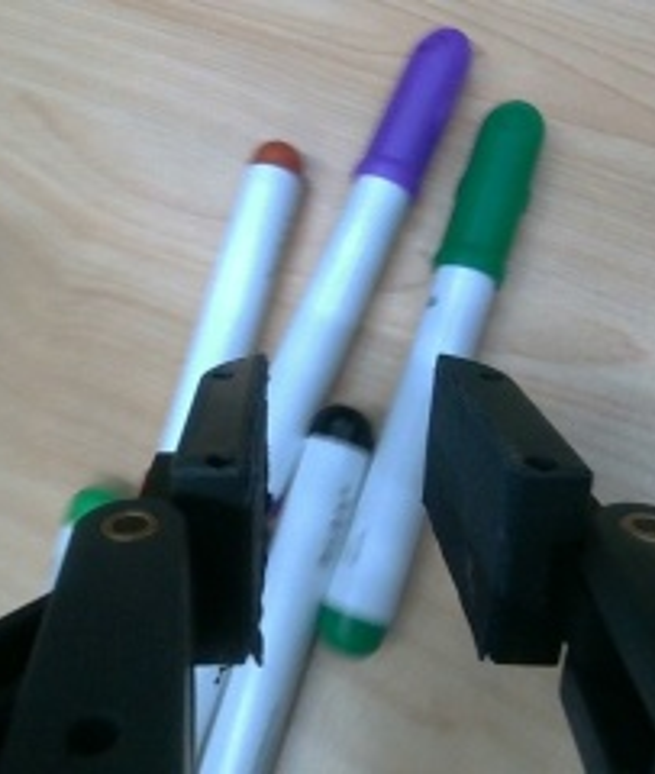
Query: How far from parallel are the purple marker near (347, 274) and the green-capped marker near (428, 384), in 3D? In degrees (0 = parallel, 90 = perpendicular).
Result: 4°
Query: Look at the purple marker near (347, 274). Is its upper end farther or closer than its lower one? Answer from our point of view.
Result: Farther
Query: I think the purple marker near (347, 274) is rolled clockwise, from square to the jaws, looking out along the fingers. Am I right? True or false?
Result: True
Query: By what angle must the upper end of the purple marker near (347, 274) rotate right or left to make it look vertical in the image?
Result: Turn it 23° left
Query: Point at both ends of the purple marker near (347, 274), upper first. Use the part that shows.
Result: (452, 29) and (254, 492)
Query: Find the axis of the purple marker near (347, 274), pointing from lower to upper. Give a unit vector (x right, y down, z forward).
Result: [0.38, -0.91, 0.15]
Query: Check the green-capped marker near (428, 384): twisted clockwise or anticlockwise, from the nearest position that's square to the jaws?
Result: Clockwise
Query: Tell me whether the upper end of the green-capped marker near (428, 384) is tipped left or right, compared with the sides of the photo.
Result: Right
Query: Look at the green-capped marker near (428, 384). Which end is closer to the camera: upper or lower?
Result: Lower
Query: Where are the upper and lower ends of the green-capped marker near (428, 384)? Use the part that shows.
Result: (518, 102) and (341, 652)
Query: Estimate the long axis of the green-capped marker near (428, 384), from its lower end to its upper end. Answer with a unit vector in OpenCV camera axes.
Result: [0.32, -0.93, 0.17]
